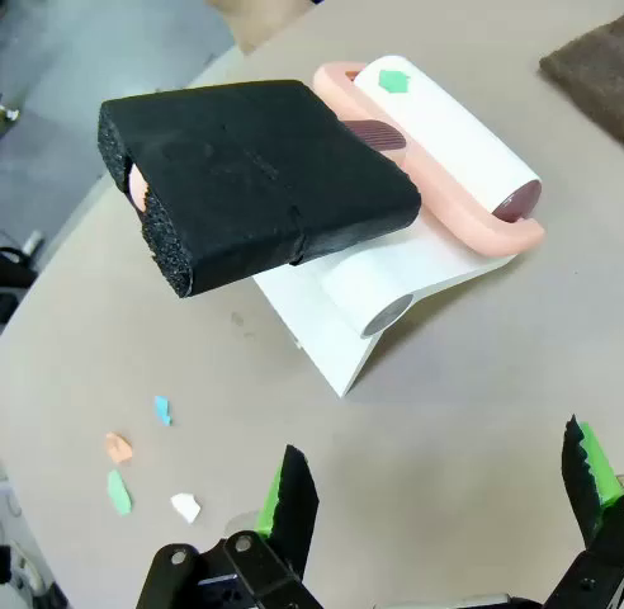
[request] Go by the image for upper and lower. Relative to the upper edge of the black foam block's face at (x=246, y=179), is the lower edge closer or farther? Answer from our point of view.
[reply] closer
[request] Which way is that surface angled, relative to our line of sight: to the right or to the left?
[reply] to the right
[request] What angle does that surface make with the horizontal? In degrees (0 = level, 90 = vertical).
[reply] 46°
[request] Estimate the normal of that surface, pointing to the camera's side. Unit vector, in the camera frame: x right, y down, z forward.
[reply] (0.29, -0.57, -0.77)
